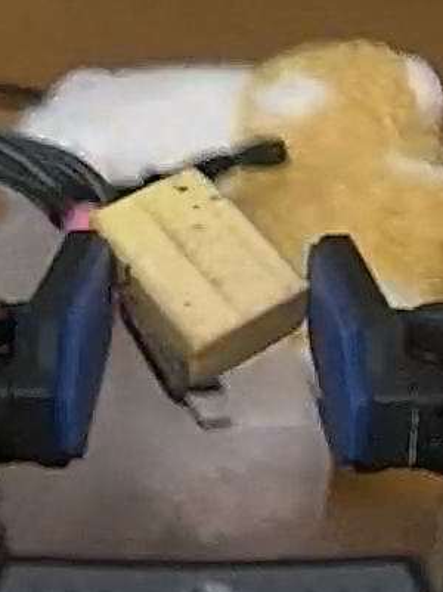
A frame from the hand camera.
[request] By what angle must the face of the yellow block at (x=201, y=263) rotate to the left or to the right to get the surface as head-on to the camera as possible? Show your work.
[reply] Normal (right, down, forward): (0.02, -0.51, -0.86)
Result: 0 degrees
